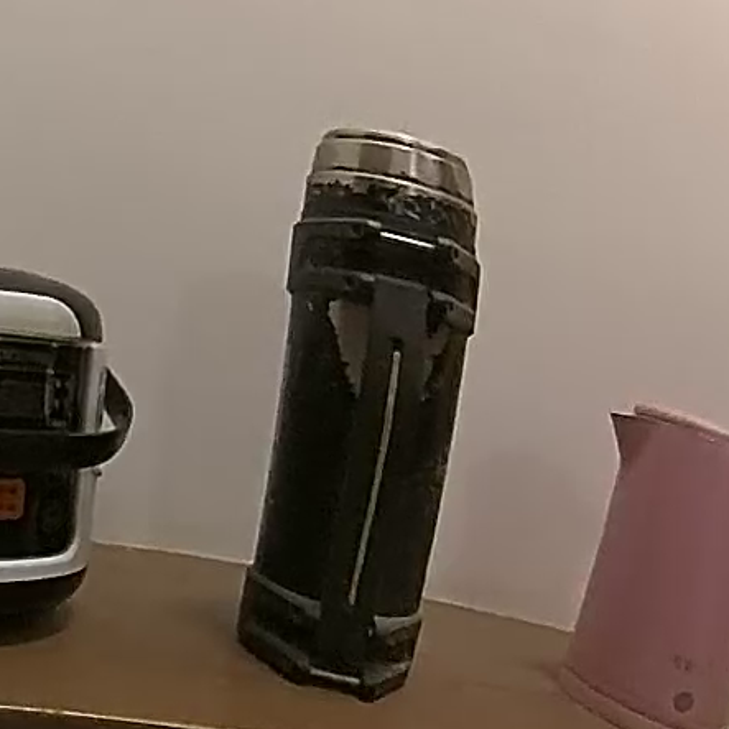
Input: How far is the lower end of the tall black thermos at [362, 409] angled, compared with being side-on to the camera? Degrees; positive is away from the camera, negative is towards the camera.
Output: -1
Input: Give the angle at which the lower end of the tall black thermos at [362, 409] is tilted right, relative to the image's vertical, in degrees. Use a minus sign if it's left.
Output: -8
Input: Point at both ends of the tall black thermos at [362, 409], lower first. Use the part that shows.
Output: [312, 688] and [387, 131]
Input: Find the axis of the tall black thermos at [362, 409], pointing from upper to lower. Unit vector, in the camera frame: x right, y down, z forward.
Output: x=-0.17, y=0.98, z=-0.06
